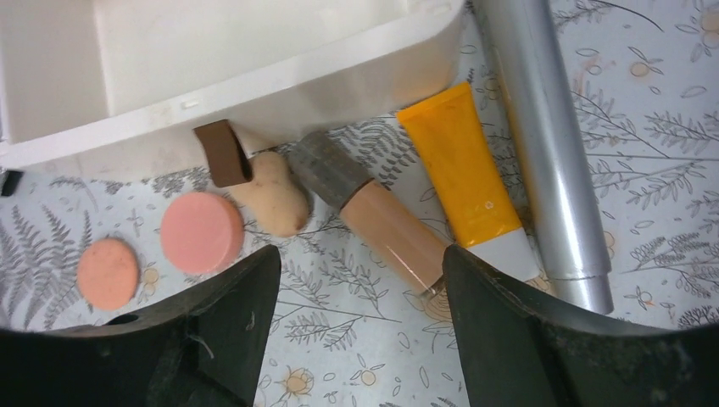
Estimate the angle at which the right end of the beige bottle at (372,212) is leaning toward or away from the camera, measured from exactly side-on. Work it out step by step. Ends: right (446,285); left (300,140)
Axis, left to right (right, down, forward): (0.70, 0.70, -0.17)
Result: toward the camera by 8°
